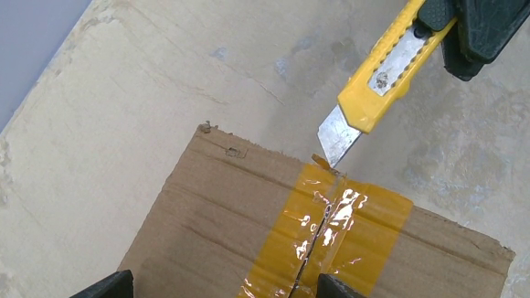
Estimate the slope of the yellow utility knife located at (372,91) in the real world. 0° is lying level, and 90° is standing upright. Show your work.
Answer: Ends: upper (437,7); lower (320,159)
Axis, lower to upper (right, down, forward): (0.60, -0.80, 0.07)
Up: (-0.05, -0.41, -0.91)
Result: 13°
